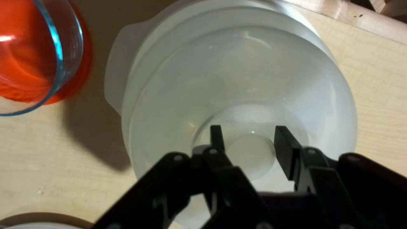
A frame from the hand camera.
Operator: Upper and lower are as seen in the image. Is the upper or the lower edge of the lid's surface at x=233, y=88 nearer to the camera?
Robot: upper
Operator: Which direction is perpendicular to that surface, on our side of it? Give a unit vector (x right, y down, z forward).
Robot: (0.05, 0.33, -0.94)
